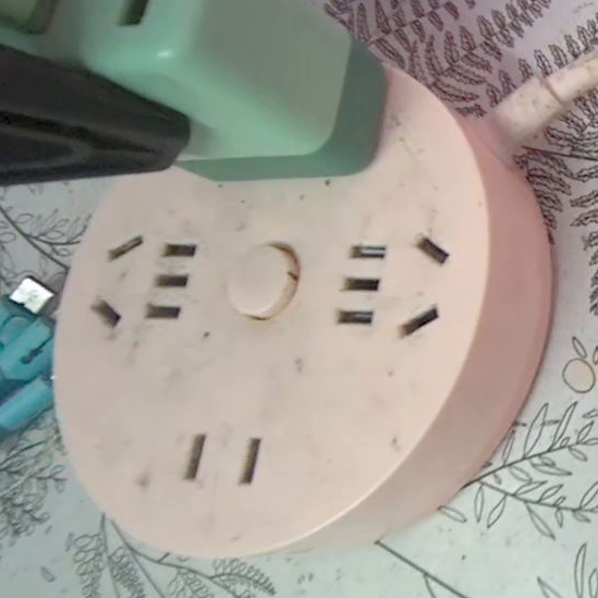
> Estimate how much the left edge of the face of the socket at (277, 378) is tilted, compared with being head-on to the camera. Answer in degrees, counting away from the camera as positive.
42
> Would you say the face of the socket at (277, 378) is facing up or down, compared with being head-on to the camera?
up
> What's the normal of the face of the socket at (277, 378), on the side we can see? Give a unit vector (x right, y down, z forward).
x=-0.65, y=-0.19, z=-0.73
